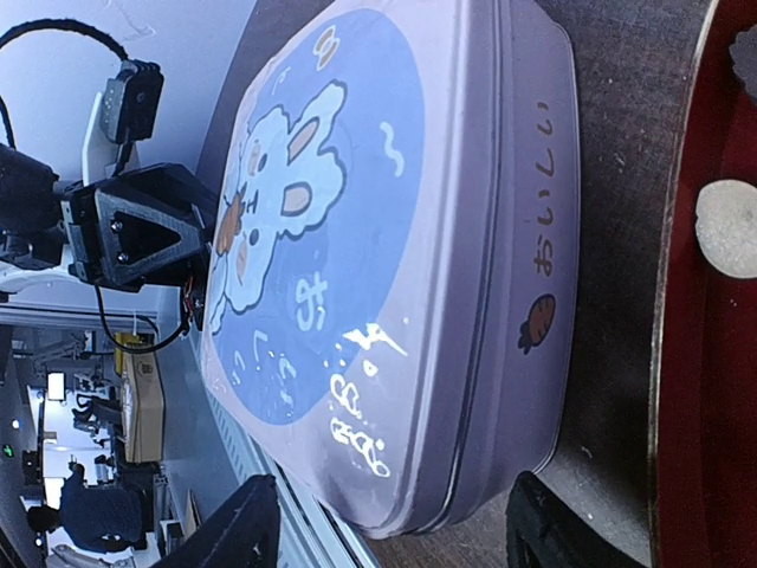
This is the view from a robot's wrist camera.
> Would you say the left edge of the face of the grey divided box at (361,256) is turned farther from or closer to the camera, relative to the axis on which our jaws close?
farther
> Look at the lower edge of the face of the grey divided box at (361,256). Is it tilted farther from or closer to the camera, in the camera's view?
closer
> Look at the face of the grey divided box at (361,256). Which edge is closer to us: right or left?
right
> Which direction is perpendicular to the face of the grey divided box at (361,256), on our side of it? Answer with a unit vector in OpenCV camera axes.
(-0.75, -0.11, -0.65)
